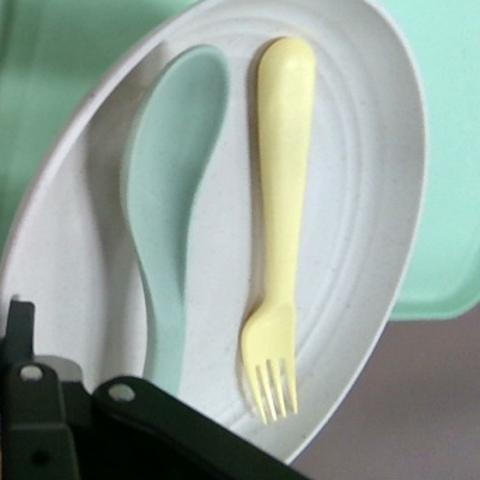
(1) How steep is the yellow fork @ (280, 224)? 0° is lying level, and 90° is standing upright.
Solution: 2 degrees
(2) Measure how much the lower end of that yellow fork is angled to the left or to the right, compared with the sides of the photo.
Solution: Left by 4 degrees
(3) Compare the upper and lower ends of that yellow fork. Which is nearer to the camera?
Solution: Upper
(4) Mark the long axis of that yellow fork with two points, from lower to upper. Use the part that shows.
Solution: (265, 423) and (293, 37)
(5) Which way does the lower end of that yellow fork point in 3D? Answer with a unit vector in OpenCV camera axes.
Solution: [-0.06, 0.89, 0.45]
